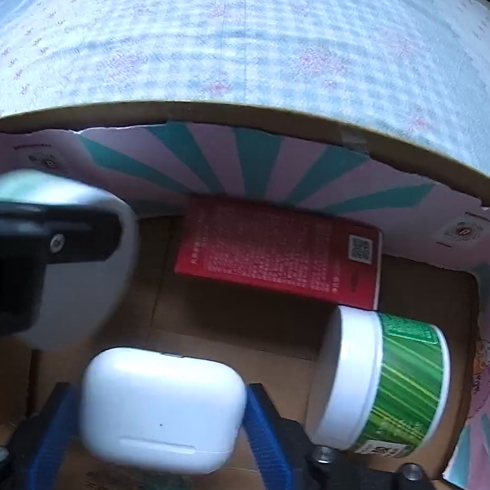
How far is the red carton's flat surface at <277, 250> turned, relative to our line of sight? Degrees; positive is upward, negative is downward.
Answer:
14
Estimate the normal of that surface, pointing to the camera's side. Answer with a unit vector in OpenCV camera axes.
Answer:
(0.00, -0.25, -0.97)
